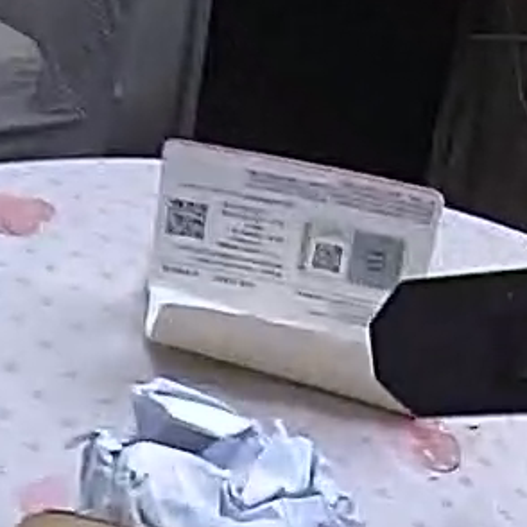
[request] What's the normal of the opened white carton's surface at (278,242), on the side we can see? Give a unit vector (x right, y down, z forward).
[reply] (0.01, 0.28, -0.96)
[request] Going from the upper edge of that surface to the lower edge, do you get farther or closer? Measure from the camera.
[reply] farther
